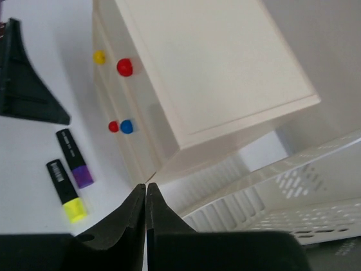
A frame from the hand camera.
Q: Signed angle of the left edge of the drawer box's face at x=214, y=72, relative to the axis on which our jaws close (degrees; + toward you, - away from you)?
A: 13
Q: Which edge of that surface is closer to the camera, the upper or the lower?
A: lower
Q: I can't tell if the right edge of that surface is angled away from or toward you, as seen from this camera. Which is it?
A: away
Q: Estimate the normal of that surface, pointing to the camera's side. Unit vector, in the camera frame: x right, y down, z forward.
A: x=0.30, y=-0.38, z=-0.87
